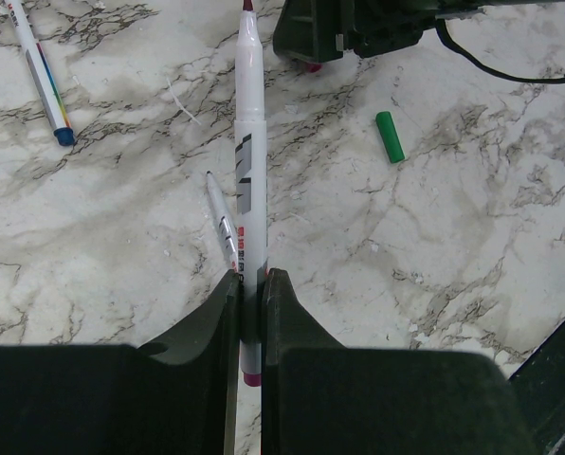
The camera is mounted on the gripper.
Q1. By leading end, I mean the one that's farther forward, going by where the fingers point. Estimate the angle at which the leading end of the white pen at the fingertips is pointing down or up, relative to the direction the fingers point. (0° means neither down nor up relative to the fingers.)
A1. up by 55°

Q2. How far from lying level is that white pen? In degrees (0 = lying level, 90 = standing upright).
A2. 25°

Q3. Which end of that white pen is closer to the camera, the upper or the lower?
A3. the upper end

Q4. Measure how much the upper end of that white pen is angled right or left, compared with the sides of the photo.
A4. left by 1°

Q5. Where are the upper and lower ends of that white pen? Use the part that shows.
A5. (249, 0) and (253, 386)

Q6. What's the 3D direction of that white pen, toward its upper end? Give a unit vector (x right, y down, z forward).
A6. [0.01, -0.97, -0.25]

